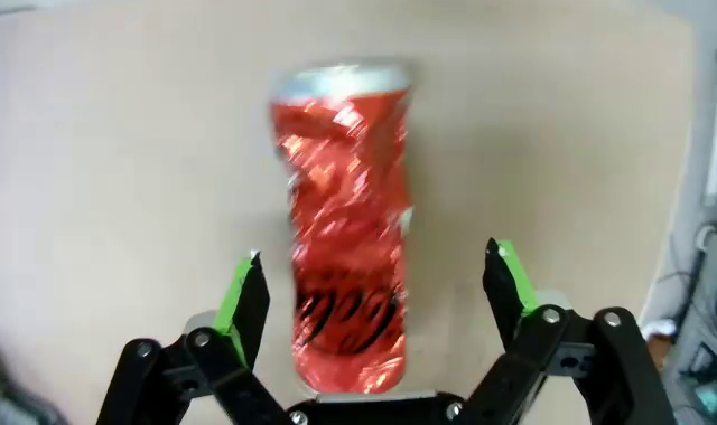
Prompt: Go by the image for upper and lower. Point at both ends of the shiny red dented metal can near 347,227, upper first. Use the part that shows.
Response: 337,60 and 358,393

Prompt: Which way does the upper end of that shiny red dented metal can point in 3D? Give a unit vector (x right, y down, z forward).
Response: (-0.05, -0.94, -0.33)

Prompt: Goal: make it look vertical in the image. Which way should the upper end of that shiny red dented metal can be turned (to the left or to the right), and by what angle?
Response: Turn it 4° to the right.

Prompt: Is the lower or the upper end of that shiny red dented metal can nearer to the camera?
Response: The upper end.

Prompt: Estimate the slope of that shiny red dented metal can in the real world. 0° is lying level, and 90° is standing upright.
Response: 1°.

